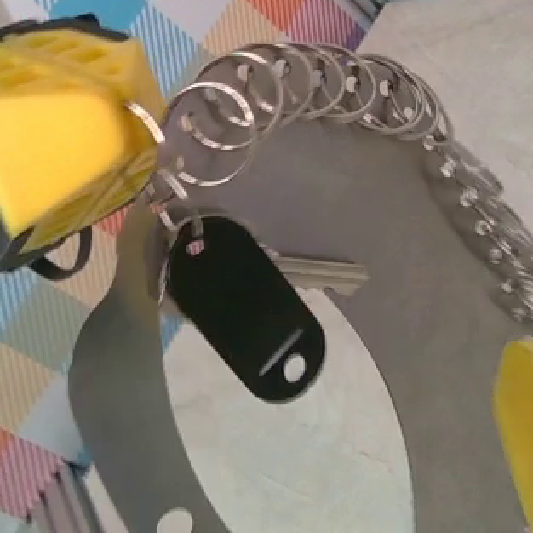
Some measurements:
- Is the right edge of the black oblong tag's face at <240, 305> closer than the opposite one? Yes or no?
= no
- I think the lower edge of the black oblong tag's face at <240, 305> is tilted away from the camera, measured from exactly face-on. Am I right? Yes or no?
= yes
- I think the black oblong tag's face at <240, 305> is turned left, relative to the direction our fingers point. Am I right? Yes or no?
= no
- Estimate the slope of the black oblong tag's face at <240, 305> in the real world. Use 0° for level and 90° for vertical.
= 78 degrees
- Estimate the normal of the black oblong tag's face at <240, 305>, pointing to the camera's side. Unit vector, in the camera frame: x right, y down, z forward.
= (0.33, 0.15, -0.93)
